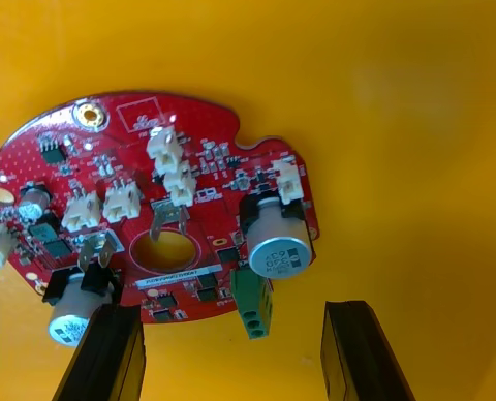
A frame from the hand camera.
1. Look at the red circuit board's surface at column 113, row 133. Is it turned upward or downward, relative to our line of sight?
Down
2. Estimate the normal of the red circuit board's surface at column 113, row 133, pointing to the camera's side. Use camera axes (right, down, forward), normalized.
(0.06, 0.63, -0.77)
